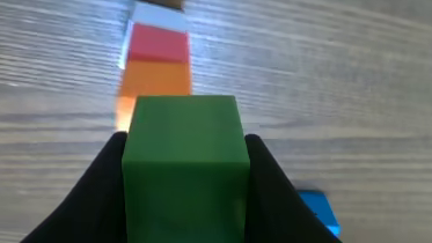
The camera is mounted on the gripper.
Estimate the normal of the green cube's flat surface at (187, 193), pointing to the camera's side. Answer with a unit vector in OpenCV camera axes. [0.06, 0.39, -0.92]
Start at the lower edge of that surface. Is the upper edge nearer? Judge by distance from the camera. Yep.
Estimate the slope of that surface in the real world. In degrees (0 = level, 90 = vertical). 14 degrees.
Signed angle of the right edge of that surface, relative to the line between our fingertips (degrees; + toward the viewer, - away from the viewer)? 0
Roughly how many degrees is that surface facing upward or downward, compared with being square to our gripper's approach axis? 18 degrees up.
